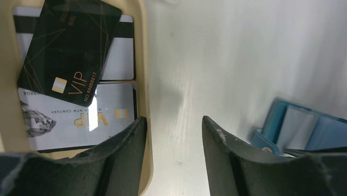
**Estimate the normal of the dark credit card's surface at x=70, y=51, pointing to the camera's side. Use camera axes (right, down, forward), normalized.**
x=0.20, y=0.22, z=-0.95

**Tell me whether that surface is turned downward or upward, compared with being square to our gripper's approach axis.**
upward

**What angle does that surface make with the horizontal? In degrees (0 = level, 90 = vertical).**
1 deg

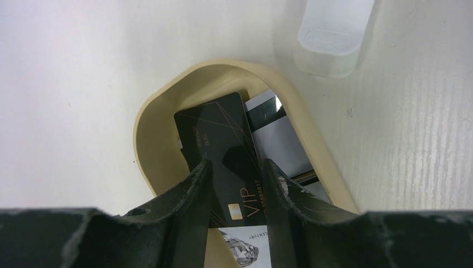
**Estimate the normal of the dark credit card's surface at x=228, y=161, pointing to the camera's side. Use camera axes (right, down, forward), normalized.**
x=-0.35, y=0.15, z=-0.92

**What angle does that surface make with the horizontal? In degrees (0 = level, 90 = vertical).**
6 deg

